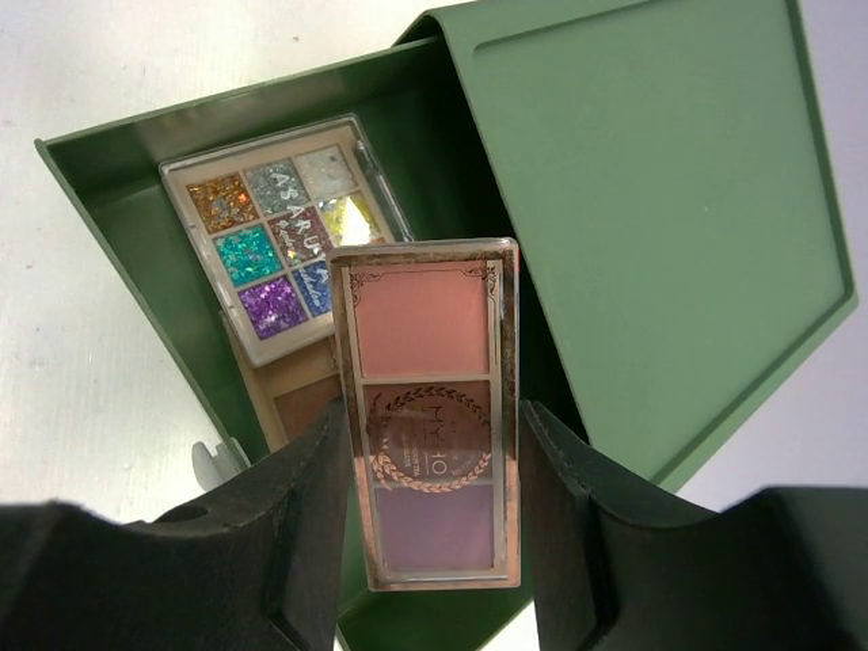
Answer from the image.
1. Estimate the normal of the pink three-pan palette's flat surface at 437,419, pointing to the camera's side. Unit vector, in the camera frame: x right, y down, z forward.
x=-0.02, y=0.26, z=-0.96
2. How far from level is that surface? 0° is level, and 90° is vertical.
34°
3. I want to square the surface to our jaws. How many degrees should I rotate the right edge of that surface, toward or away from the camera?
turn it away from the camera by 1°
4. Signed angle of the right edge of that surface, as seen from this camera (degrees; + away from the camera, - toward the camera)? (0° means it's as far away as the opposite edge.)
-1
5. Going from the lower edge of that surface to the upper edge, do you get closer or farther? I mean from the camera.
closer
